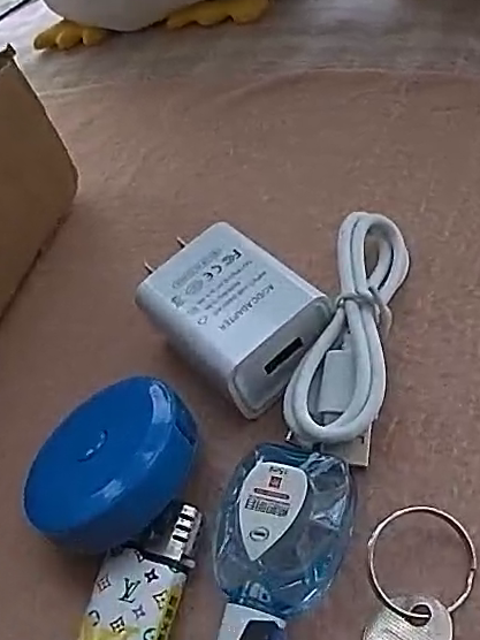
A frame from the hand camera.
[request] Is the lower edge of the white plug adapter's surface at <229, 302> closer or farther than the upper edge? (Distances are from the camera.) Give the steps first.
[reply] Normal (right, down, forward): (-0.31, -0.60, -0.74)
Result: closer
